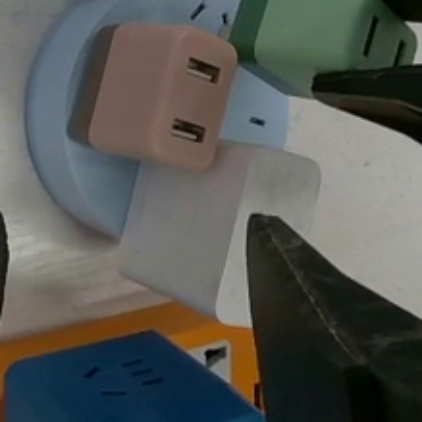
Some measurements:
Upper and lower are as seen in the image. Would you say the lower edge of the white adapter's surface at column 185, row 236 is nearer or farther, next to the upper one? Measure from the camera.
Nearer
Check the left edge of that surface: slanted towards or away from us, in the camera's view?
Away
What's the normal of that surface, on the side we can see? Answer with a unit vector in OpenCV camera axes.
[-0.73, -0.16, -0.66]
